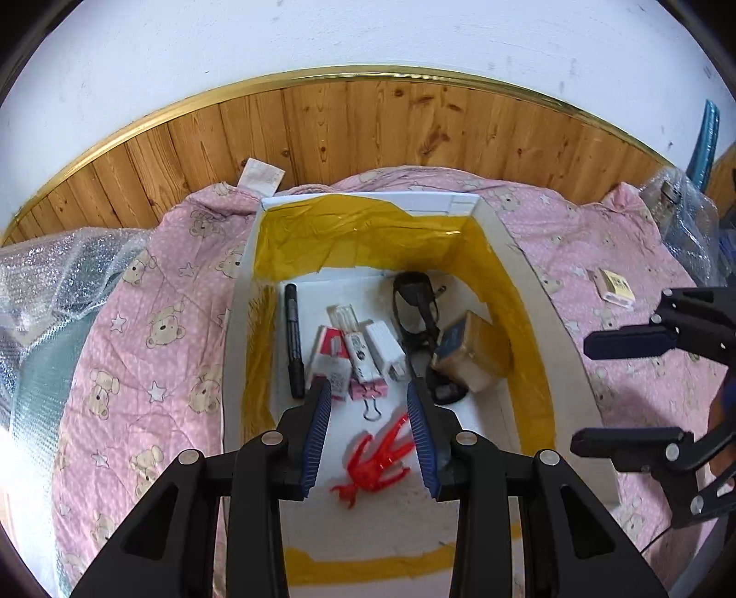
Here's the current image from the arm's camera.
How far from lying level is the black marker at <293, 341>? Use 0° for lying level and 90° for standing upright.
2 degrees
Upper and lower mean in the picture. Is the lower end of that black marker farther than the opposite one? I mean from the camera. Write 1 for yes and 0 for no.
0
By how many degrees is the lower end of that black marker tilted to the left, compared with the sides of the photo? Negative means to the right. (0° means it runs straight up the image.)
-4
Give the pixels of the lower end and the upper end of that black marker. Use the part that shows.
<299, 399> and <290, 283>
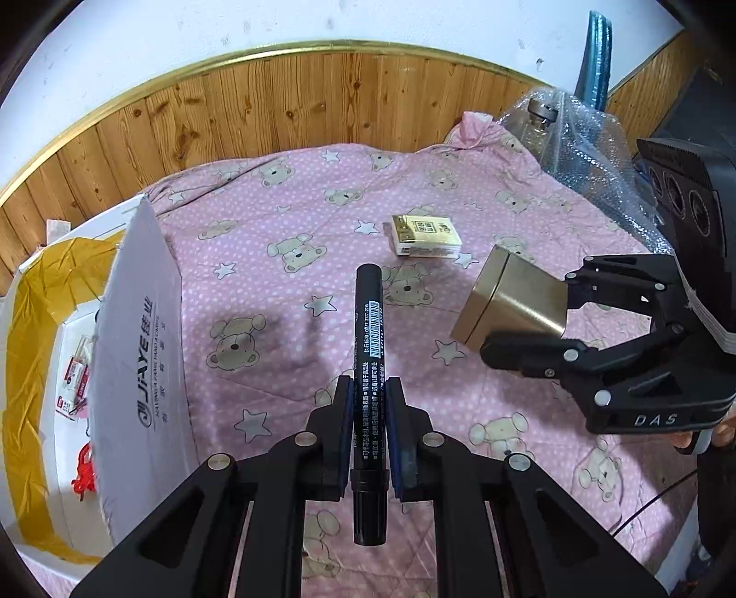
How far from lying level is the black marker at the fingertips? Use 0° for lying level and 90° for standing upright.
8 degrees
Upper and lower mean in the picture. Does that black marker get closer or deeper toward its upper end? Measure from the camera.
deeper
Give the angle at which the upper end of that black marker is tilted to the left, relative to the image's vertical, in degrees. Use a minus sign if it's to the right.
0
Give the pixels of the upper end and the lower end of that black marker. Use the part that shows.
<369, 263> and <370, 546>
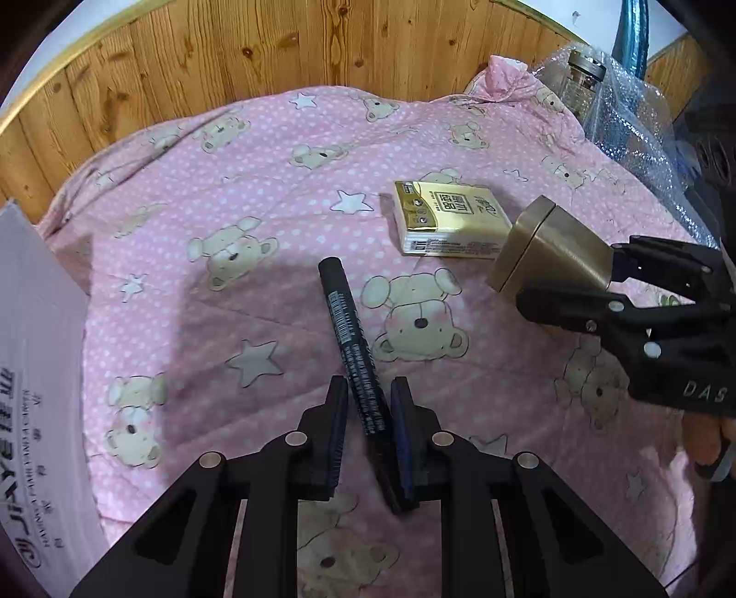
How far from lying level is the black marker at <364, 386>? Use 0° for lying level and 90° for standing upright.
1 degree
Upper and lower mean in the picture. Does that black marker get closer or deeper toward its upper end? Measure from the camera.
deeper
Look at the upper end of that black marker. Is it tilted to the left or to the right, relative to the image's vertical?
left
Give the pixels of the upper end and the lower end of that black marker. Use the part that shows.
<329, 257> and <402, 512>
